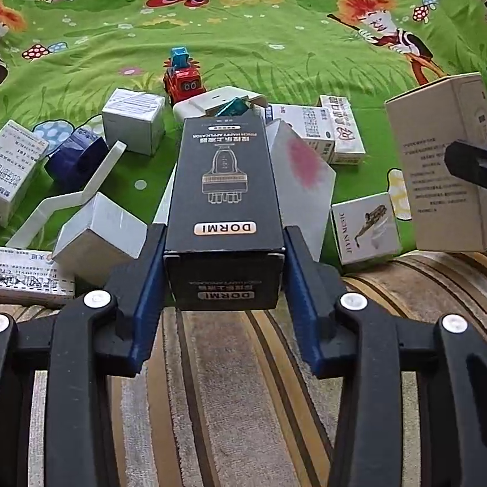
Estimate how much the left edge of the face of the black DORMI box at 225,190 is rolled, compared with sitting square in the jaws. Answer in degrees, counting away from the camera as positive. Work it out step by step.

Normal (right, down, forward): x=-0.02, y=-0.60, z=-0.80
Line between the fingertips: x=1.00, y=-0.01, z=0.07
Result: 4

